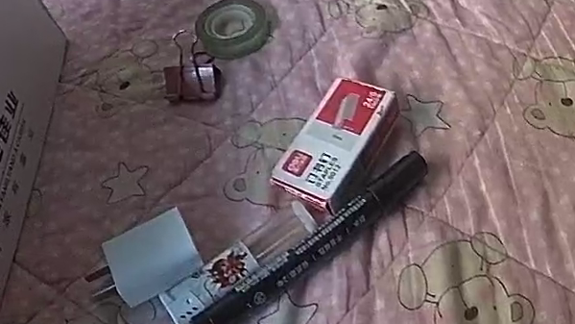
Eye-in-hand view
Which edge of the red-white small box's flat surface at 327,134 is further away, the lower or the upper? Upper
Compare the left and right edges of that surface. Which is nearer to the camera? Right
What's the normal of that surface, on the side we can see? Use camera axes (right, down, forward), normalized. [-0.33, -0.61, -0.72]
